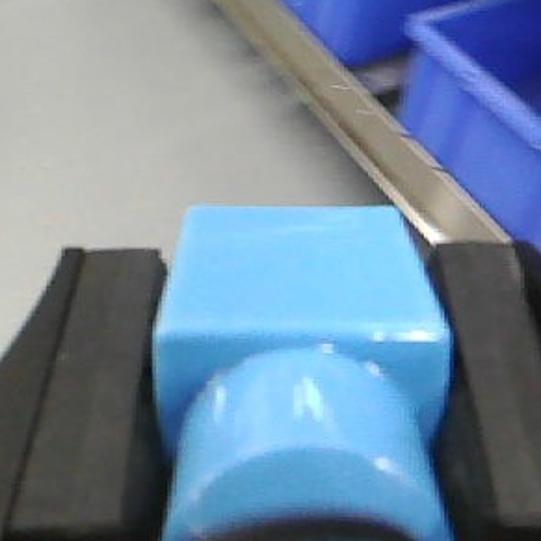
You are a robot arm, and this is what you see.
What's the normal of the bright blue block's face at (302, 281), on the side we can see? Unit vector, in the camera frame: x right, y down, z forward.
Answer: x=0.03, y=-0.84, z=-0.54
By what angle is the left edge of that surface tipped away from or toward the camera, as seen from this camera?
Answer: 5° toward.
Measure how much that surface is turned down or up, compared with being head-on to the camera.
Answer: 57° up.
